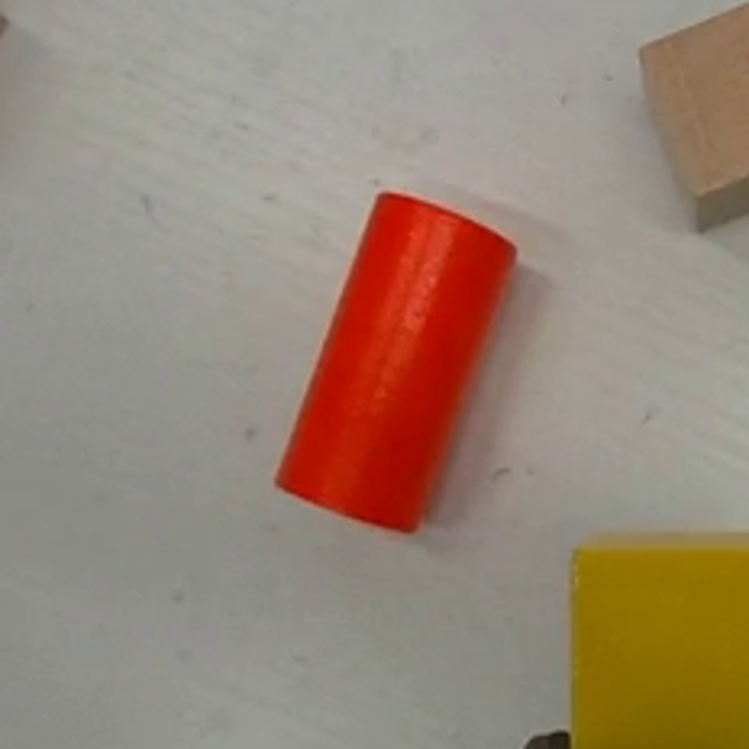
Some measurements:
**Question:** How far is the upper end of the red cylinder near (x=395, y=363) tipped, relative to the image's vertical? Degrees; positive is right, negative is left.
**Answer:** 17

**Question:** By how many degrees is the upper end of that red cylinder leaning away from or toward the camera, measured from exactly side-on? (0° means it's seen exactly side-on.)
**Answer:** 6° toward

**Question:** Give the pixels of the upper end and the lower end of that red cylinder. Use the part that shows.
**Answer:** (x=444, y=208) and (x=348, y=516)

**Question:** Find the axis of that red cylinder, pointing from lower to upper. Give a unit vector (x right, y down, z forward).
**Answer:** [0.30, -0.95, -0.11]

